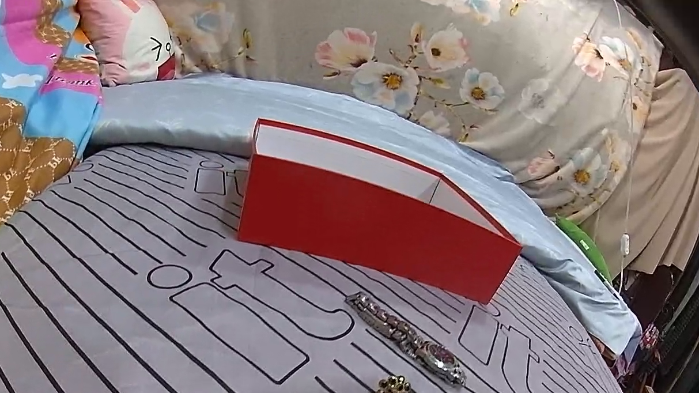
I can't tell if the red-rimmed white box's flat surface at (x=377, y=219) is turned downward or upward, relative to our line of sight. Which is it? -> down
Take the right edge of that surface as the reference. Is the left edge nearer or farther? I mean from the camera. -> nearer
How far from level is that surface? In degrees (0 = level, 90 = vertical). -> 89°
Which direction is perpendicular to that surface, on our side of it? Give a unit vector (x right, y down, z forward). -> (0.17, 0.38, -0.91)
